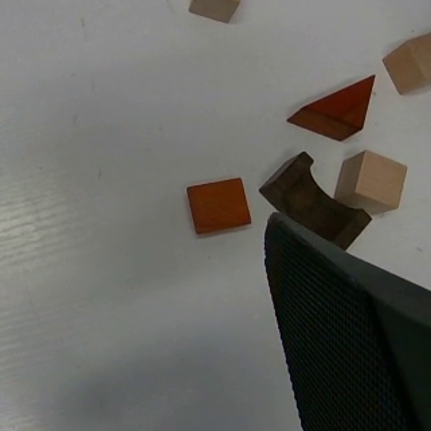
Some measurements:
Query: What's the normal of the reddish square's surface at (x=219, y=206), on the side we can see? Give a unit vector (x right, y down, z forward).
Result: [0.25, -0.14, -0.96]
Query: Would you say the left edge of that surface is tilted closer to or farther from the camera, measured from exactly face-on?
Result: Closer
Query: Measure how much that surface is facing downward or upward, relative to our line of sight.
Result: 9 degrees up
